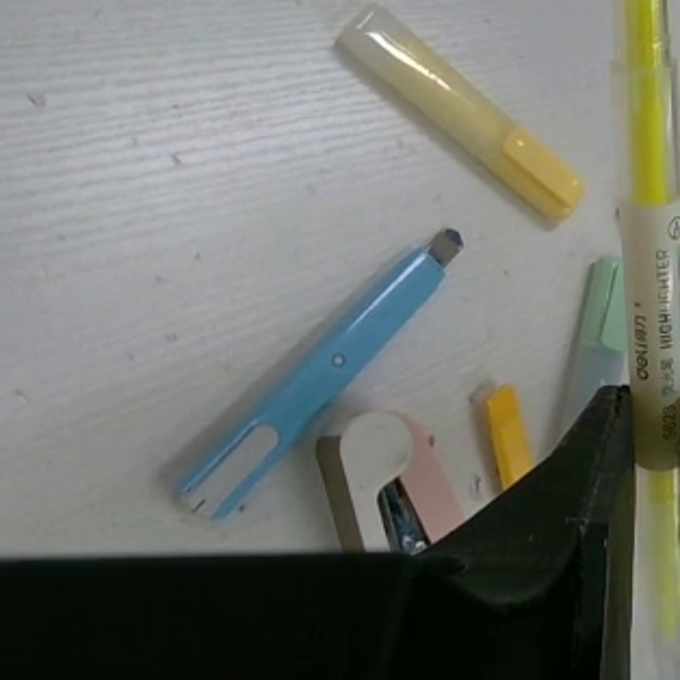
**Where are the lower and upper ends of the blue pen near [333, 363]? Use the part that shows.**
[192, 509] and [458, 234]

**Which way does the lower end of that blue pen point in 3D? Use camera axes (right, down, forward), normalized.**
[-0.64, 0.70, -0.32]

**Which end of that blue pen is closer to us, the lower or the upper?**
lower

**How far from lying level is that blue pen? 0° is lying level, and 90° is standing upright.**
2°

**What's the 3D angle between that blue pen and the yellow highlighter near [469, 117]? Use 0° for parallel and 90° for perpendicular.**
79°

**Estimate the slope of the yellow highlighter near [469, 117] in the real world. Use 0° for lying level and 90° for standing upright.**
2°

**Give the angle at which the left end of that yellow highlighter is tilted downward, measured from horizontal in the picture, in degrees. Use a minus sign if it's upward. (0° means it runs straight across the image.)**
-40

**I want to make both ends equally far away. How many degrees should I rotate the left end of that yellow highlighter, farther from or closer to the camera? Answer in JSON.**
{"turn": "farther", "degrees": 8}

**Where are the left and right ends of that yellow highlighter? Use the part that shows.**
[352, 20] and [576, 205]

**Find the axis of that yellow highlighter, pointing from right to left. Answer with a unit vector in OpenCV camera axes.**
[-0.81, -0.56, -0.16]

